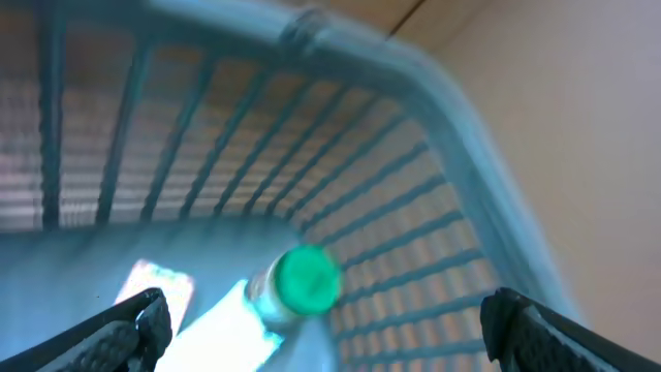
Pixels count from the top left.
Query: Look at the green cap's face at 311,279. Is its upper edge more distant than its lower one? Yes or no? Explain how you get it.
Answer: Normal (right, down, forward): [0.43, -0.42, -0.80]
Result: yes
